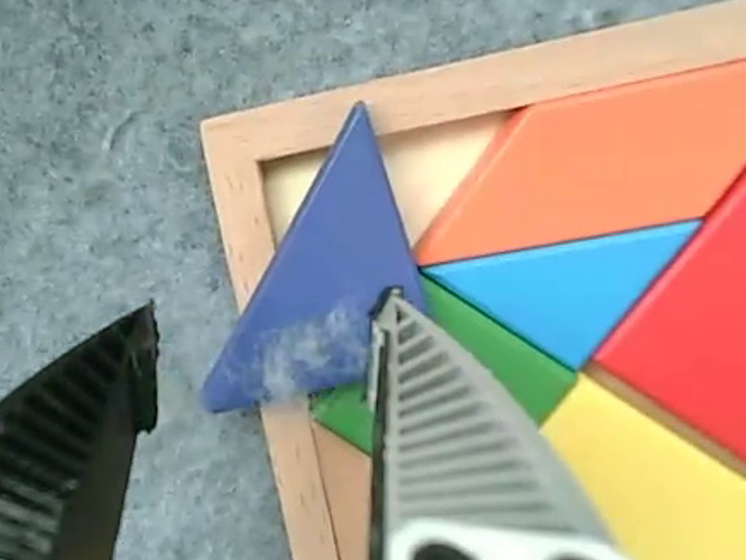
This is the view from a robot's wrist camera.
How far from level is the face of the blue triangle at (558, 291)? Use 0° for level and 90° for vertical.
0 deg.
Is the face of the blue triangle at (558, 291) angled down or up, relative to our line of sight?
Down.
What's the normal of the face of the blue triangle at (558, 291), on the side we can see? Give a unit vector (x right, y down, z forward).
[0.05, 0.25, -0.97]
